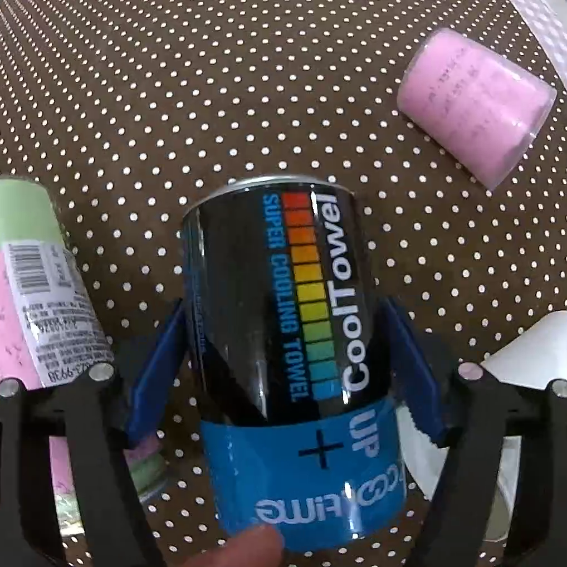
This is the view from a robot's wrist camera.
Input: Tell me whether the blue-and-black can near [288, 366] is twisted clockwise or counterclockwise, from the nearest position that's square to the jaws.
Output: counterclockwise
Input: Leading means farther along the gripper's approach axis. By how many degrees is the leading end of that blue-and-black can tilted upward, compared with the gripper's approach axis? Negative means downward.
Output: 54
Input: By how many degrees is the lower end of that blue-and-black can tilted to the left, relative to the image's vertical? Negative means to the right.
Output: -8
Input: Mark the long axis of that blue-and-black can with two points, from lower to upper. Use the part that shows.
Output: [317, 549] and [263, 177]
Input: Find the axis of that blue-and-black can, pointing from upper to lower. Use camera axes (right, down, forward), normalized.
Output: (0.14, 0.98, -0.16)
